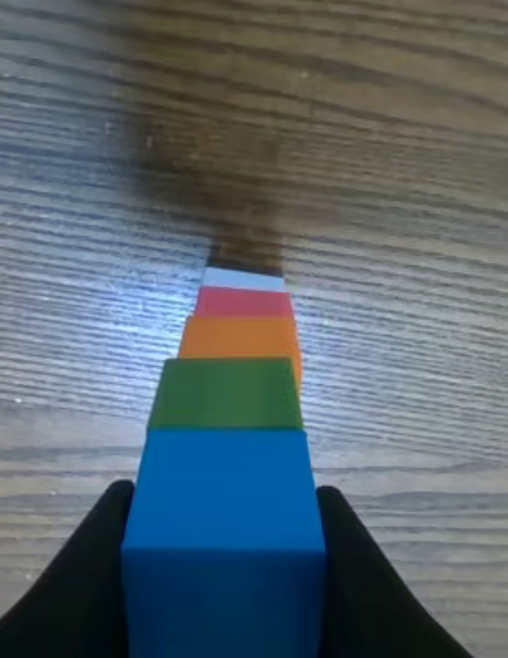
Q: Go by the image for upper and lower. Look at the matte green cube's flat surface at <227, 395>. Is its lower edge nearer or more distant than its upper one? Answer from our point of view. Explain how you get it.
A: Normal (right, down, forward): (0.03, -0.88, -0.47)
Result: nearer
